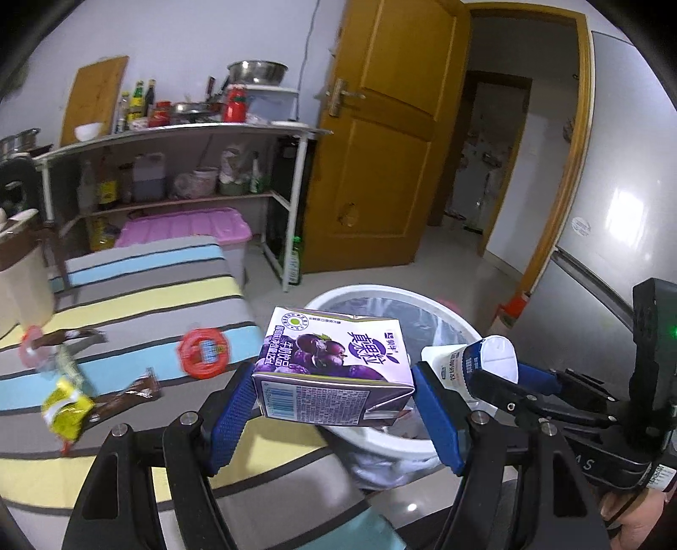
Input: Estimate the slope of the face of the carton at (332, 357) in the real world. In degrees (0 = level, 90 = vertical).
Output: 4 degrees
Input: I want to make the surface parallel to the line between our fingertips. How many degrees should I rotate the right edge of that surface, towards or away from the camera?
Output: turn it 6 degrees towards the camera
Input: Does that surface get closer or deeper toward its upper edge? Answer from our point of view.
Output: deeper
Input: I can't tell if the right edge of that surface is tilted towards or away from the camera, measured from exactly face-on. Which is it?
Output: away from the camera
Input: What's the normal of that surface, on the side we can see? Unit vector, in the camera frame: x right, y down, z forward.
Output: [0.13, -0.88, -0.46]
